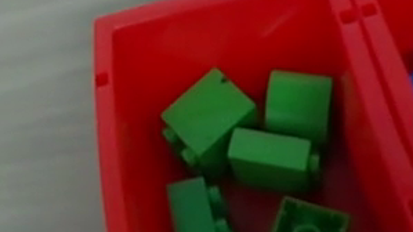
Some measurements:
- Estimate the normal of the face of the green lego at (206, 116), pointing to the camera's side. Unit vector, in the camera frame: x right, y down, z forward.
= x=-0.18, y=-0.45, z=-0.87
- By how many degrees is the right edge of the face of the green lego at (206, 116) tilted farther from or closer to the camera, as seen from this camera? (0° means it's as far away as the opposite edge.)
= 12 degrees closer
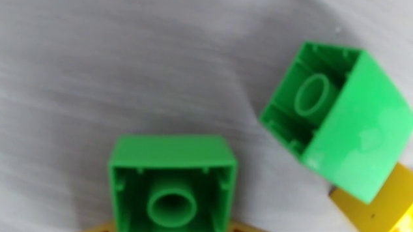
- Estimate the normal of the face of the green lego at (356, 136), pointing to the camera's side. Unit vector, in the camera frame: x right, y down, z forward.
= x=0.16, y=0.30, z=-0.94
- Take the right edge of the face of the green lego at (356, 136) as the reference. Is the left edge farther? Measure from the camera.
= no
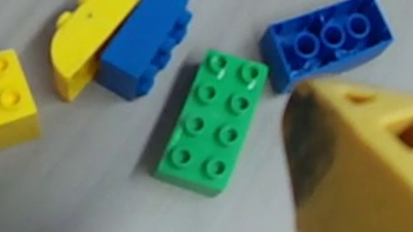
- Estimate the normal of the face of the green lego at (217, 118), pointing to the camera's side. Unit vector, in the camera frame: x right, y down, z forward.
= x=0.17, y=-0.32, z=-0.93
